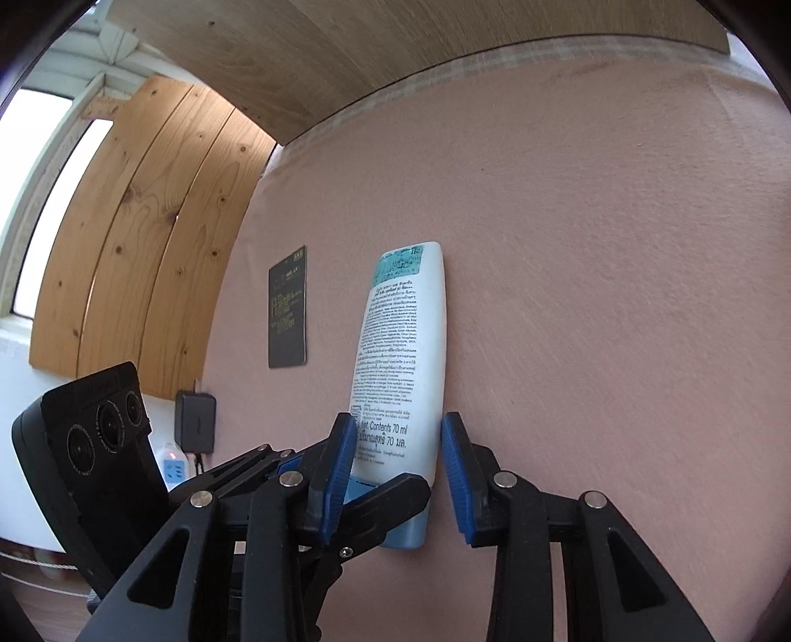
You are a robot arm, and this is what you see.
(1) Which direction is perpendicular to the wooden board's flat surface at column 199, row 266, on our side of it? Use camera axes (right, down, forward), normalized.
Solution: (0.62, -0.03, -0.78)
